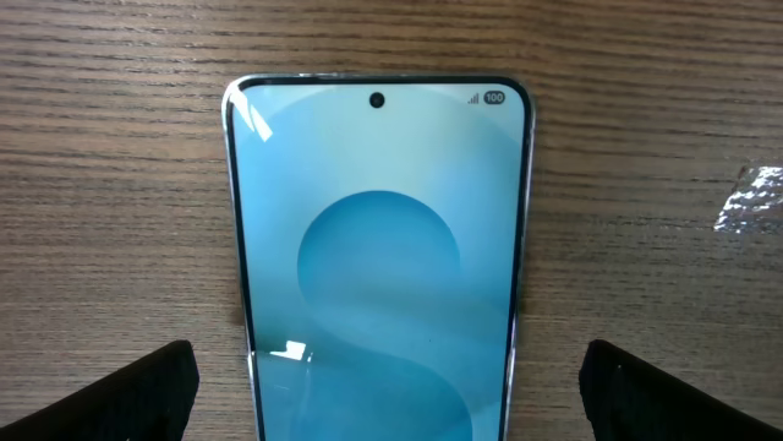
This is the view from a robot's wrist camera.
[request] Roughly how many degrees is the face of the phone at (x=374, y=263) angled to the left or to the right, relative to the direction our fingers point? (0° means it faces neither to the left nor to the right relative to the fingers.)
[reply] right by 1 degree
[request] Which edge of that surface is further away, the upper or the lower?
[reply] lower
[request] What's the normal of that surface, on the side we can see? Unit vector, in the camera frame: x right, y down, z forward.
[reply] (0.02, 0.26, -0.97)
